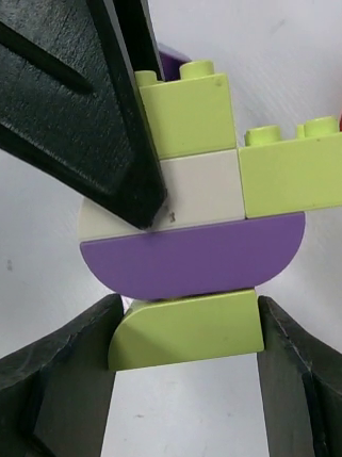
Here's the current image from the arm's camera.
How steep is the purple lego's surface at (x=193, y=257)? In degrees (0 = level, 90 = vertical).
26°.
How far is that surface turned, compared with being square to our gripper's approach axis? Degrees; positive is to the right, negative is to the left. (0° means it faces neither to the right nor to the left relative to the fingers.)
-1
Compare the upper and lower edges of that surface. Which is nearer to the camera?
The upper edge.
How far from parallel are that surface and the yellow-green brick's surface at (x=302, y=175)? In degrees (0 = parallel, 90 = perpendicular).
6°.
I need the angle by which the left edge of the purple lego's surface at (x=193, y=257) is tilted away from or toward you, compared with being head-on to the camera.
3° away from me.
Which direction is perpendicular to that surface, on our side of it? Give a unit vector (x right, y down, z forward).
[-0.10, 0.23, -0.97]
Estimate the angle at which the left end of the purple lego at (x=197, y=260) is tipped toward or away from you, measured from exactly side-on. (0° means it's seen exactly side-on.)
6° away from me.
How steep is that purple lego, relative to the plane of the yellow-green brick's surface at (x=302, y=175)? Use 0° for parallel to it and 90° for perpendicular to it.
0°.
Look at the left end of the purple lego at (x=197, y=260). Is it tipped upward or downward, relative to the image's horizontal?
Downward.
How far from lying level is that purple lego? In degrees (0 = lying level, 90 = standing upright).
5°.
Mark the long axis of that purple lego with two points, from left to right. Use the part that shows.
(x=85, y=277) and (x=308, y=242)
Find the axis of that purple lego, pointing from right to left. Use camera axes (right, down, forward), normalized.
[-0.98, 0.16, 0.14]
